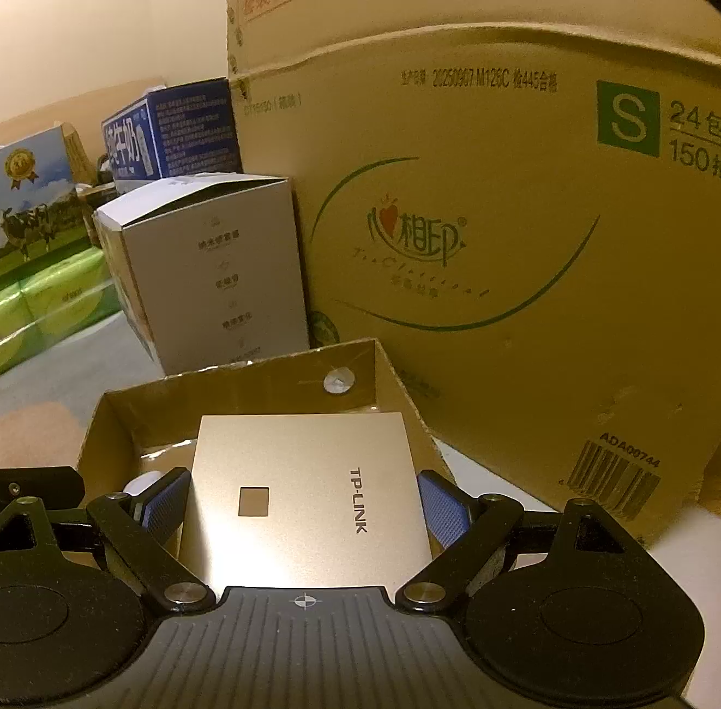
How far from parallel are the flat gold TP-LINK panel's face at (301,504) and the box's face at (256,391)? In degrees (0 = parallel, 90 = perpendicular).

81°

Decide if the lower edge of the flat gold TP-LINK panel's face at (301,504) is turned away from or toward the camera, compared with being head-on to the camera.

toward

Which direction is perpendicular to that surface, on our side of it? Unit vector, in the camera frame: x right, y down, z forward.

x=0.08, y=-0.75, z=-0.66

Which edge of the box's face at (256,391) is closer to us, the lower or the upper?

upper

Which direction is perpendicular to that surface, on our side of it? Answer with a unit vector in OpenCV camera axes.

x=0.28, y=0.53, z=-0.80

